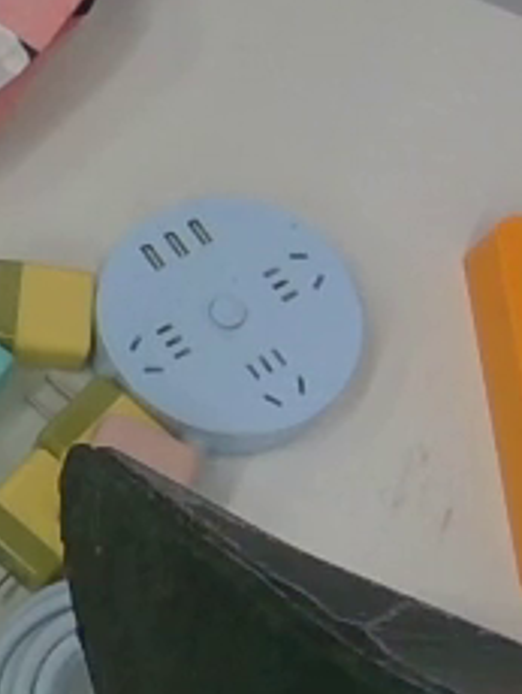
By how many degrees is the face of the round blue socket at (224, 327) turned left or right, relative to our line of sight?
Right by 15°
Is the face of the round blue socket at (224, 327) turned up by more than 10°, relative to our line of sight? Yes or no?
Yes
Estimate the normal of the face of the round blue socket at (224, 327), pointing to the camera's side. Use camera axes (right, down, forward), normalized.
x=0.27, y=-0.36, z=-0.89
